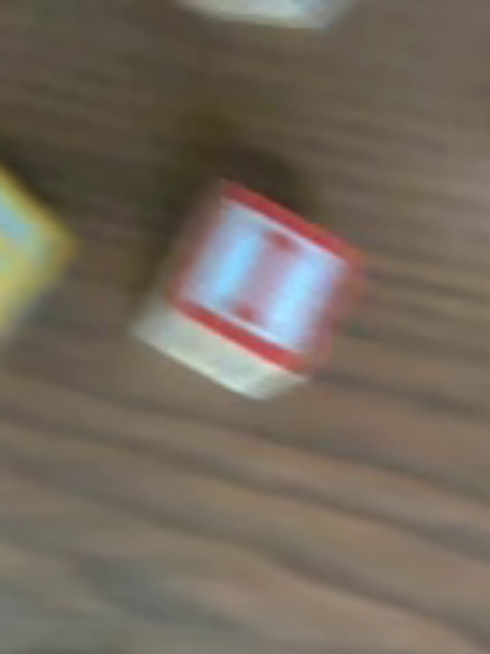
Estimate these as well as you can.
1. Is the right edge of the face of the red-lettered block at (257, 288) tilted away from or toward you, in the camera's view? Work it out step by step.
Normal (right, down, forward): [0.28, -0.20, -0.94]
Result: Away
